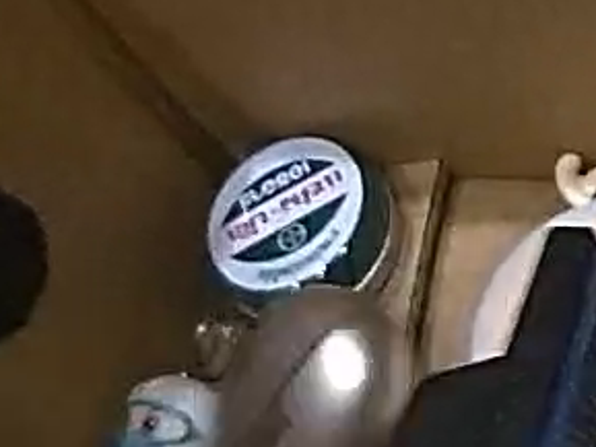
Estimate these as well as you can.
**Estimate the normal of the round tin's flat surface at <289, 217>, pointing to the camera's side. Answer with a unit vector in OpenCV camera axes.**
(-0.46, -0.48, -0.75)

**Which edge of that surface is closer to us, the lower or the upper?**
Lower.

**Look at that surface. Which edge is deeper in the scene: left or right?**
Left.

